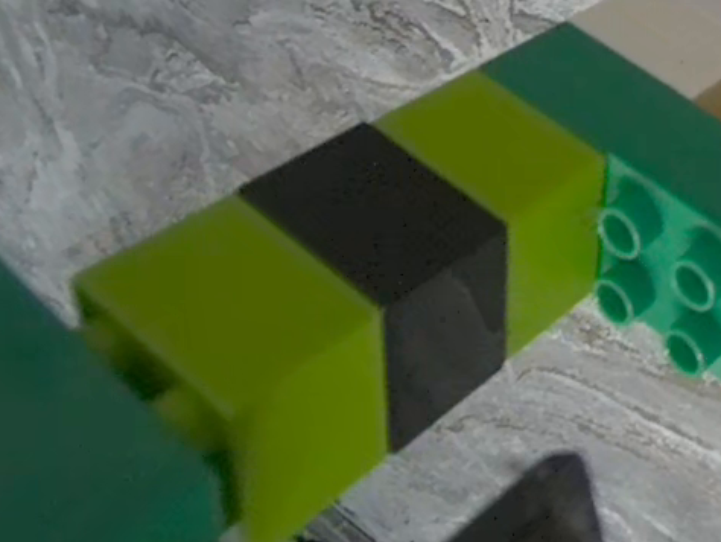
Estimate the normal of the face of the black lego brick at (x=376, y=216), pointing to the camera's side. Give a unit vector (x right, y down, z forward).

[-0.09, -0.63, -0.77]

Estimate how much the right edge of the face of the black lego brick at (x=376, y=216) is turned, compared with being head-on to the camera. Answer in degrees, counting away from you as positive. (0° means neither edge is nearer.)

-6

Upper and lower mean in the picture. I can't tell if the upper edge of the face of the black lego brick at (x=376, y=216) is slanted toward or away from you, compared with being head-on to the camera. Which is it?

away

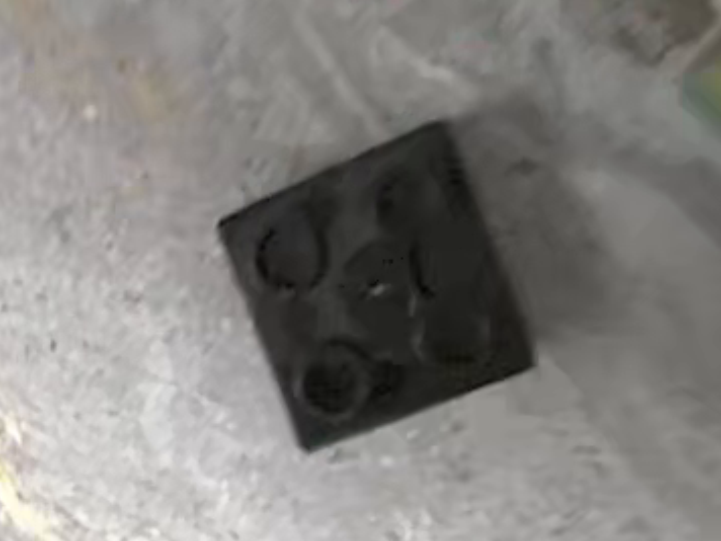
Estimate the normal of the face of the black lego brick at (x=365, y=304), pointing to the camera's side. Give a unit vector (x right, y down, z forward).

[-0.11, 0.14, -0.98]

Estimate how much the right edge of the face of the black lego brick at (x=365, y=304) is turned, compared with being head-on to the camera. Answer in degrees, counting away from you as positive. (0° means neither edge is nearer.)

-6

